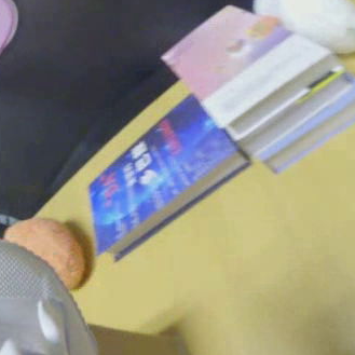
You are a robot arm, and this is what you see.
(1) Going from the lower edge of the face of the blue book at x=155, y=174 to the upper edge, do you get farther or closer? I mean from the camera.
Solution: farther
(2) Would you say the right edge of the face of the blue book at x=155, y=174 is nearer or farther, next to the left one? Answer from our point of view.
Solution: nearer
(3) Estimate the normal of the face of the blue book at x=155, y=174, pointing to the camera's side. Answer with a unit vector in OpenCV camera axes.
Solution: (-0.63, -0.45, -0.63)
